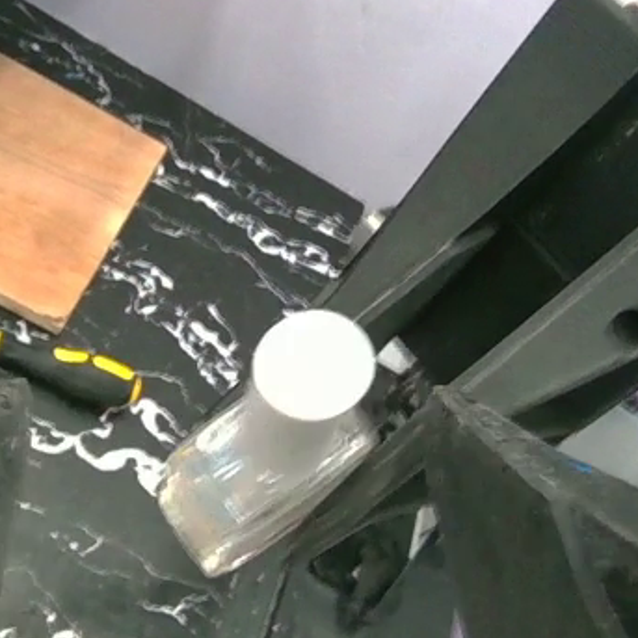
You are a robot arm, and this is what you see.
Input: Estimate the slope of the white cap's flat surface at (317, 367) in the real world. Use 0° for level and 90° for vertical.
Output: 23°.
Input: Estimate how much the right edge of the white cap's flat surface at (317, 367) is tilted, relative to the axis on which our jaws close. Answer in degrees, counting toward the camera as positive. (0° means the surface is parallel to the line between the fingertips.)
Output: -6
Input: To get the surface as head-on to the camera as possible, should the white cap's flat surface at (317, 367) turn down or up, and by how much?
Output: Turn it down by 17°.
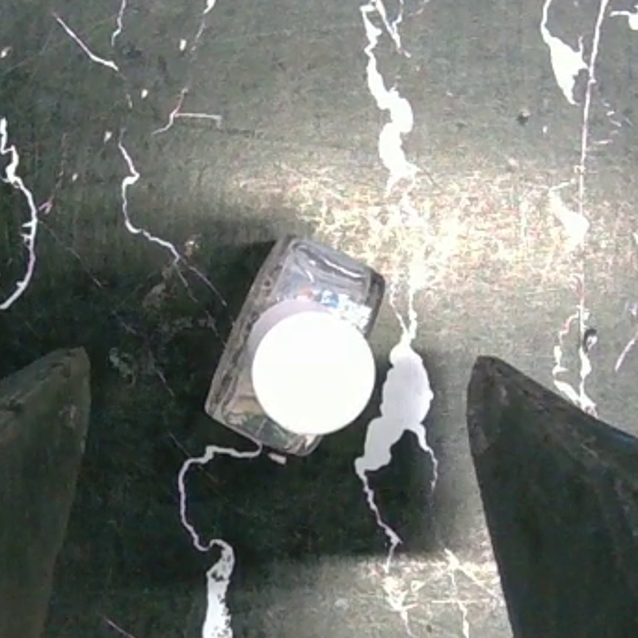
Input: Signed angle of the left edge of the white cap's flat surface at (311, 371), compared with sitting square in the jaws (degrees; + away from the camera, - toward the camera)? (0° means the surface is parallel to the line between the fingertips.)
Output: -4
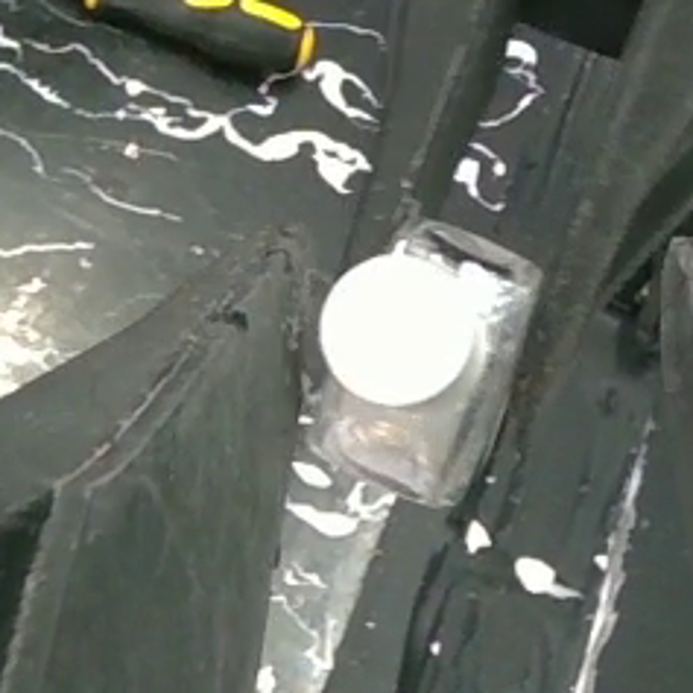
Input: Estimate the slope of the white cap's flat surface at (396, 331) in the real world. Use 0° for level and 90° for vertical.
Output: 30°.
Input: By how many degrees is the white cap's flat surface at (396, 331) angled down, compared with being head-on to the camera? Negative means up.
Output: -2
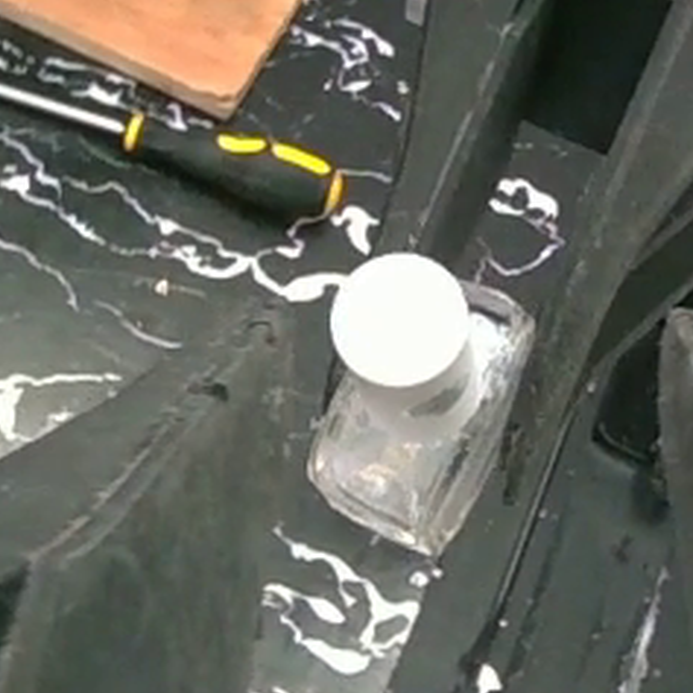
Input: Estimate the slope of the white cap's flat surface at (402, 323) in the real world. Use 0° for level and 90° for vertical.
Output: 24°.
